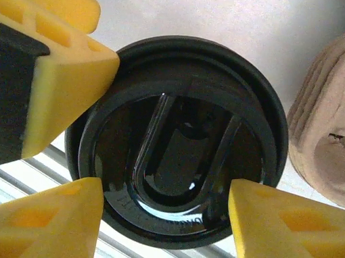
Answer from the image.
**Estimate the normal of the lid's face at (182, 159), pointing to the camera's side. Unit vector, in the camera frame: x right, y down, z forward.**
[-0.05, 0.45, -0.89]

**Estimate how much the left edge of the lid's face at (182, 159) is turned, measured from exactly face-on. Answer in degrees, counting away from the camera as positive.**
1

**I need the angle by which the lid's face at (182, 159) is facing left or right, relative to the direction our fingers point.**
Left by 4°

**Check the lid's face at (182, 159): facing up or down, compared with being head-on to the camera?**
Down

